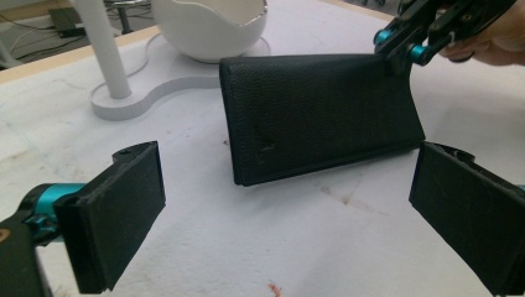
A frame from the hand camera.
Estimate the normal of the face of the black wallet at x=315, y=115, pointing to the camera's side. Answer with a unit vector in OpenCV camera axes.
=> (0.33, -0.04, -0.94)
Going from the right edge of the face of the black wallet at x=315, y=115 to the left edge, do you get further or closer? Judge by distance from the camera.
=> closer
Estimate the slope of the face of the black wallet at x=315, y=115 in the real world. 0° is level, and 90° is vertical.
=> 44°
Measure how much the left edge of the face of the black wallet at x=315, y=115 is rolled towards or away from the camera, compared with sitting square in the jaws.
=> 19° towards
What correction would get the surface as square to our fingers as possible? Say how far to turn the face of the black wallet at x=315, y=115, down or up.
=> turn it 20° down
